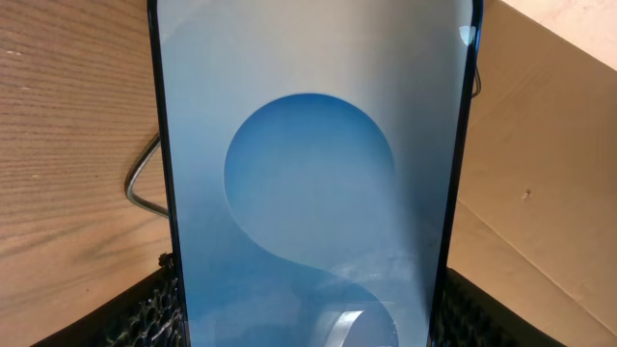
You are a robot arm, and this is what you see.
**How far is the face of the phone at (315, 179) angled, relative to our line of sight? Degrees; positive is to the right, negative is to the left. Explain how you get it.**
Normal (right, down, forward): (-0.01, 0.22, -0.98)
Result: 1

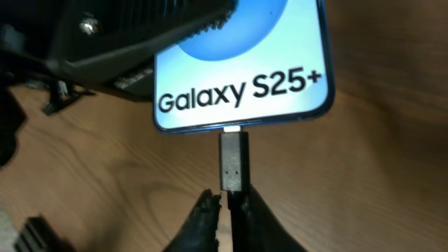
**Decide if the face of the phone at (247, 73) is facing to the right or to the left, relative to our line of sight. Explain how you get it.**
Normal (right, down, forward): (-0.36, -0.13, -0.92)
Result: to the left

